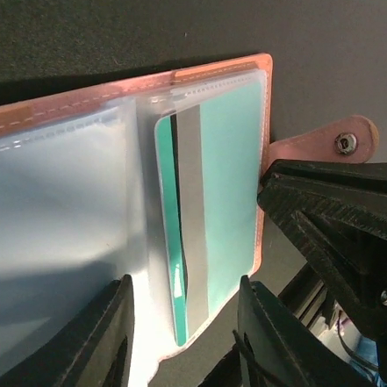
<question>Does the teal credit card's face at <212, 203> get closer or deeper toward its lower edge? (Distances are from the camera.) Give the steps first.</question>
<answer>Normal (right, down, forward): x=0.78, y=0.26, z=-0.57
Result: Deeper.</answer>
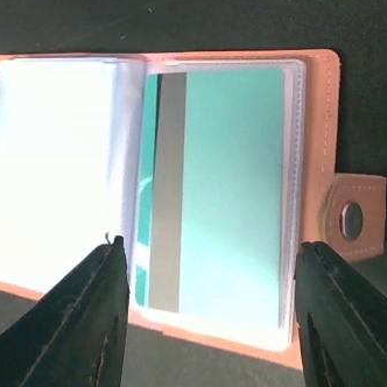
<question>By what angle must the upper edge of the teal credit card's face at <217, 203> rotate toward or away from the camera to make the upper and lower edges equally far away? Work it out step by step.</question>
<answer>Normal (right, down, forward): x=-0.41, y=0.04, z=-0.91
Result: Turn it 4° away from the camera.</answer>
